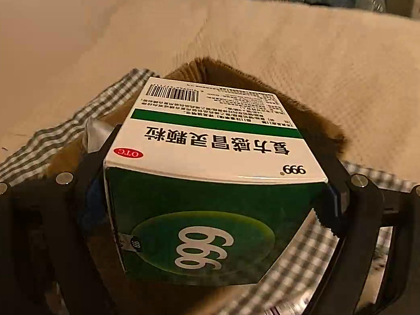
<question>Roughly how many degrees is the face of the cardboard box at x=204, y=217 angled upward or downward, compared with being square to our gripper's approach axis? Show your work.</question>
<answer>Normal (right, down, forward): (0.04, 0.63, -0.77)
Fingers: (0.01, -0.60, 0.80)
Result: downward by 3°</answer>
